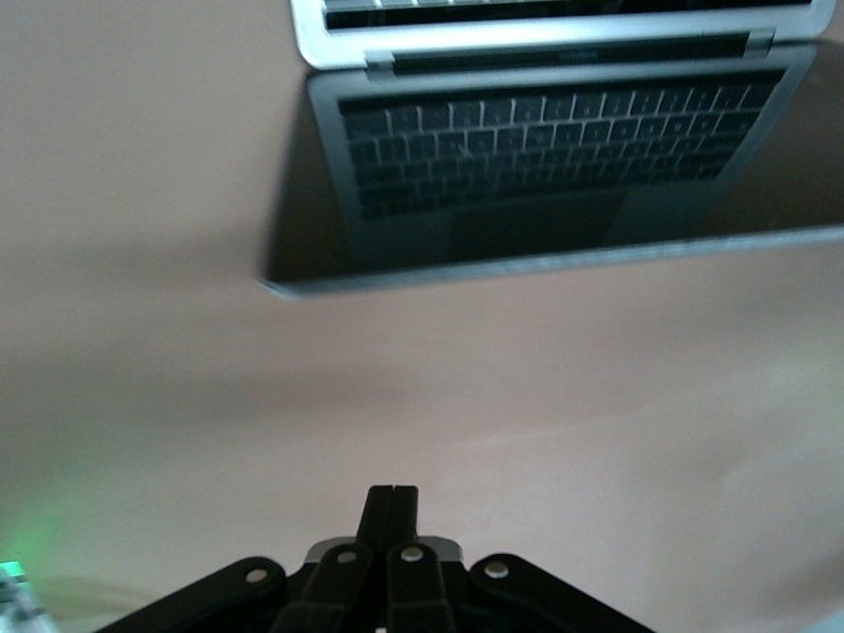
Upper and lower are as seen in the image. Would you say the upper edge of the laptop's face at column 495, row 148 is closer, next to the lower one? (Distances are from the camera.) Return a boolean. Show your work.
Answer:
Normal (right, down, forward): x=-0.01, y=-0.78, z=-0.62
Result: False
